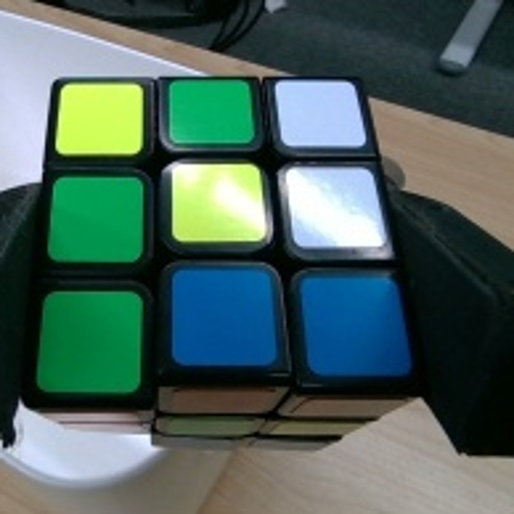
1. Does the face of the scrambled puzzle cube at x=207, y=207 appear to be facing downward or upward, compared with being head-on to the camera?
up
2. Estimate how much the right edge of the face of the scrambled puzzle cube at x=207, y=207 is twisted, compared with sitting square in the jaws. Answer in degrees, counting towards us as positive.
2
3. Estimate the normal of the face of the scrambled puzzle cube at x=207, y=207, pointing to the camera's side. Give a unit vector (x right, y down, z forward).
x=0.12, y=-0.40, z=-0.91
